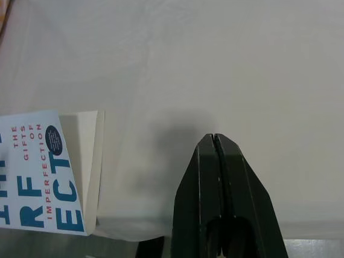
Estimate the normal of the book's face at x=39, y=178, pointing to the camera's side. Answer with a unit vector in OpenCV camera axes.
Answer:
[-0.44, 0.13, -0.89]
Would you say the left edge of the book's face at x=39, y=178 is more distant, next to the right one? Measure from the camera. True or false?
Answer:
True
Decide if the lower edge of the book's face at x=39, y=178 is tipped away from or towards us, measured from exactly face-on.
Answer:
Away from us
